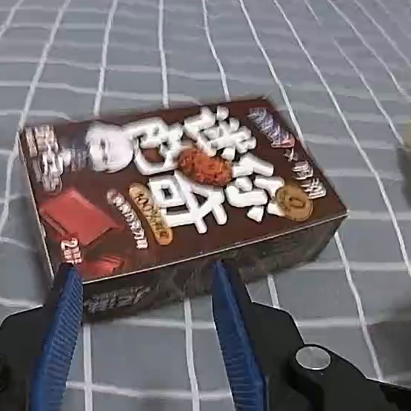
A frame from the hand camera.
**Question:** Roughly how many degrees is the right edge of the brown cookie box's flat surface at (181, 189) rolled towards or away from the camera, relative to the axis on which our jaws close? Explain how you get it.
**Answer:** Normal (right, down, forward): x=0.24, y=-0.60, z=-0.76
Line between the fingertips: x=0.99, y=0.00, z=0.15
Result: Away by 7°

